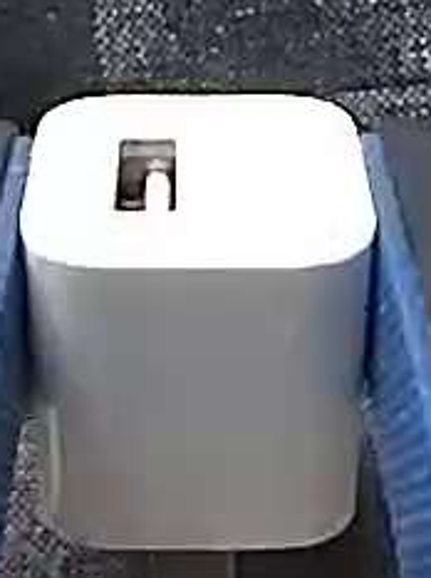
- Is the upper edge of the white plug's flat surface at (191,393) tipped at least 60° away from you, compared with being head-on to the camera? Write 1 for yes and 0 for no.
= 0
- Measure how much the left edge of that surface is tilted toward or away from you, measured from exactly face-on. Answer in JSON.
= {"direction": "away", "degrees": 2}
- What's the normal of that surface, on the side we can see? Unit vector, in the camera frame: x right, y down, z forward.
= [-0.01, 0.62, -0.79]
